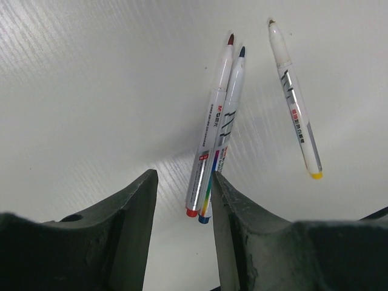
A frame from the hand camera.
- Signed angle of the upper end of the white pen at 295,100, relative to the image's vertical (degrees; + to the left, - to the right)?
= 17
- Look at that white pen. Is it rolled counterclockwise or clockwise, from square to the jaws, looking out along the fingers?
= counterclockwise
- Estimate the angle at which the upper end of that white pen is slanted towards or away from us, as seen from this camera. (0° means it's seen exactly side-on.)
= 21 deg towards us
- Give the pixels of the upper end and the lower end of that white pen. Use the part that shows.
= 270,20 and 318,178
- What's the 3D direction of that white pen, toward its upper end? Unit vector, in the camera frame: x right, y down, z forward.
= x=-0.42, y=-0.84, z=-0.34
